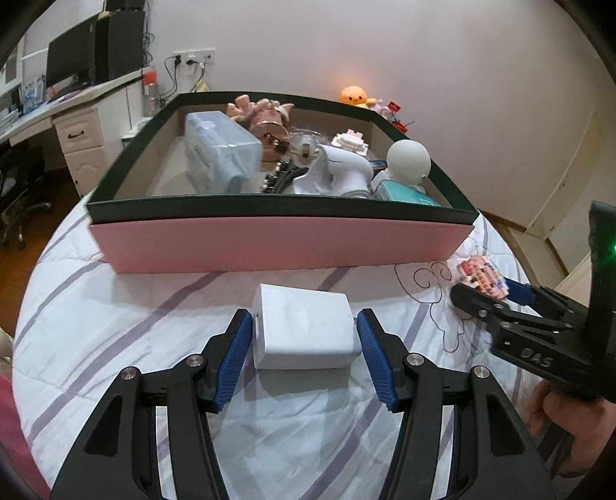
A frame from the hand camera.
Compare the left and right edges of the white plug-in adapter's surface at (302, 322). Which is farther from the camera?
the right edge
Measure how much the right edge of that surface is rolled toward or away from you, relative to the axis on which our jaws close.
away from me by 15°
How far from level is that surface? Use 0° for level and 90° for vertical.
5°
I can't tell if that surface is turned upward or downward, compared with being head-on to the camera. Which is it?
upward
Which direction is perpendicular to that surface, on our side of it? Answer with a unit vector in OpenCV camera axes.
x=0.28, y=-0.66, z=-0.70
